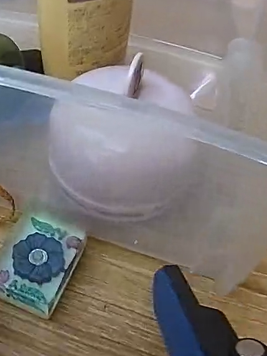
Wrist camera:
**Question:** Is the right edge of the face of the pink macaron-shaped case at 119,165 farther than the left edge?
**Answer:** no

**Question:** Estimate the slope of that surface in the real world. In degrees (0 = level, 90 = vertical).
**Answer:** 86 degrees

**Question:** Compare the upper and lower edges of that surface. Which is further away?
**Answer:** lower

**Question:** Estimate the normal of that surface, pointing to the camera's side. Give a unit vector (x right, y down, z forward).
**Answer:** [-0.28, 0.77, -0.57]

